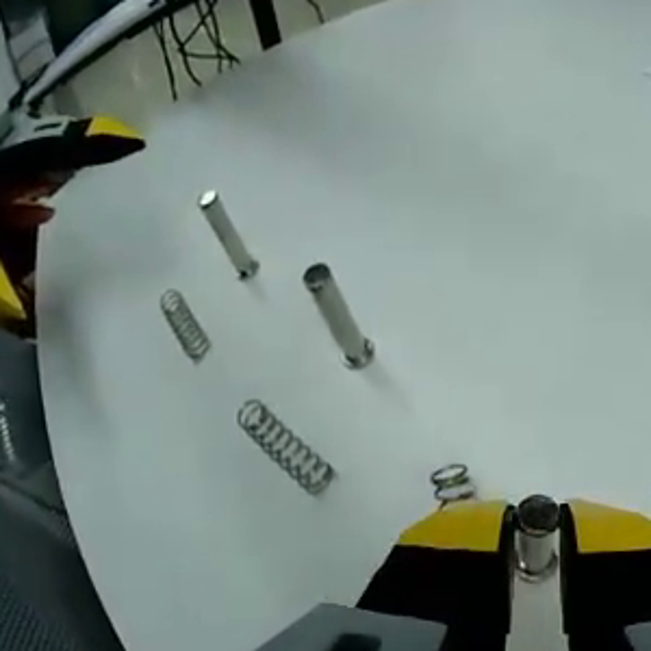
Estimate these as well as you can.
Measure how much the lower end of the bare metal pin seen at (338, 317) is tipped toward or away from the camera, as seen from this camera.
49 degrees away from the camera

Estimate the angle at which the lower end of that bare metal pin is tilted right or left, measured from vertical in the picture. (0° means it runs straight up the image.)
28 degrees right

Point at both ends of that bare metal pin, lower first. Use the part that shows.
(366, 366) and (311, 266)

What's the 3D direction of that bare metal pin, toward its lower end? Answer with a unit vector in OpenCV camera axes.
x=0.35, y=0.57, z=0.74

